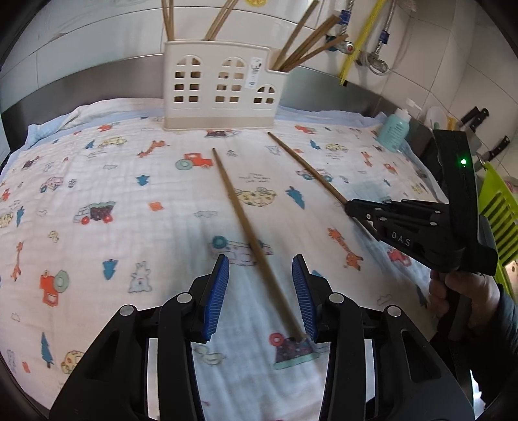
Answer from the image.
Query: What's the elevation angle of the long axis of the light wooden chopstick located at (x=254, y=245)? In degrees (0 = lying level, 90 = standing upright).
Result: 0 degrees.
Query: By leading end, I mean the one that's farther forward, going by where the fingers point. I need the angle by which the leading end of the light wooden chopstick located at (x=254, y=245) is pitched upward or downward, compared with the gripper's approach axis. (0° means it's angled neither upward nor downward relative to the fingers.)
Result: Up by 38 degrees.
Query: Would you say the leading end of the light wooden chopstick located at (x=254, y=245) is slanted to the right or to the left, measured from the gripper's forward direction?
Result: Left.
